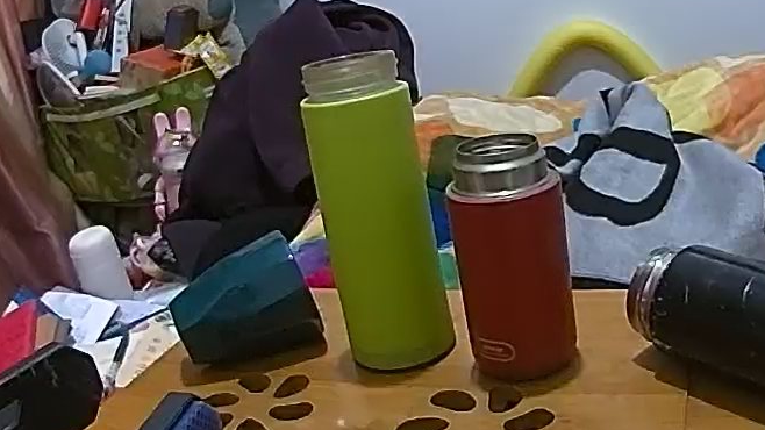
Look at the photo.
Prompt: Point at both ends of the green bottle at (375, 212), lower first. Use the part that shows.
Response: (406, 368) and (349, 55)

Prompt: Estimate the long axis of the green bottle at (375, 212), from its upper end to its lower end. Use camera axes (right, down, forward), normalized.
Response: [0.17, 0.94, 0.30]

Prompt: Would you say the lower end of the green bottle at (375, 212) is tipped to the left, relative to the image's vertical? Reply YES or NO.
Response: NO

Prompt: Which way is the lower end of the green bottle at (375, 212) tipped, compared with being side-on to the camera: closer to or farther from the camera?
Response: Farther.

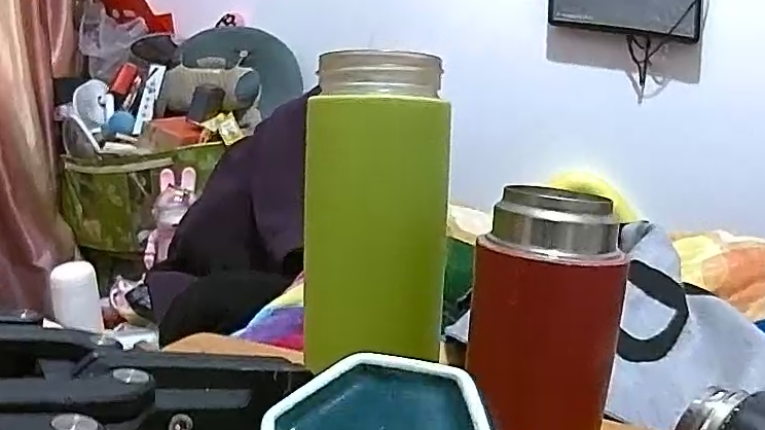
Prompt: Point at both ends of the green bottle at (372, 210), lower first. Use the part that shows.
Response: (371, 372) and (373, 51)

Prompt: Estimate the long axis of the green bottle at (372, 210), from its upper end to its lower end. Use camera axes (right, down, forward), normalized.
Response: [-0.01, 0.99, 0.15]

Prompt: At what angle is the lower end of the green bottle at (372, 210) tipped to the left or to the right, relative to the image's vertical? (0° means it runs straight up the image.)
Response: 0 degrees.

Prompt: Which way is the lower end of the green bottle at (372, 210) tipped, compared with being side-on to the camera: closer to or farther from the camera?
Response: Farther.

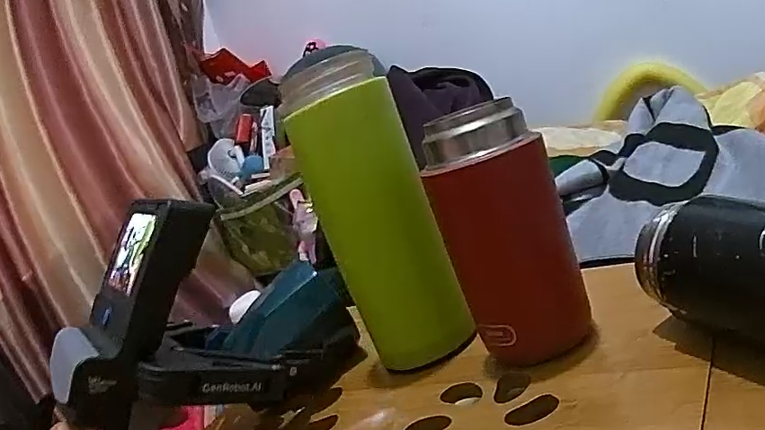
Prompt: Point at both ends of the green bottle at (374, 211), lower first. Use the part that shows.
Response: (437, 360) and (321, 60)

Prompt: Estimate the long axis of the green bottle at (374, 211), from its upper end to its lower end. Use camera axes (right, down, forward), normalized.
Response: [0.38, 0.91, 0.16]

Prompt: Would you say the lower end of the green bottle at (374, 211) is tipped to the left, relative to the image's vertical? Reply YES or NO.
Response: NO

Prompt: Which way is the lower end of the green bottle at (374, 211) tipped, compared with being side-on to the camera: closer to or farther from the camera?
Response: Farther.

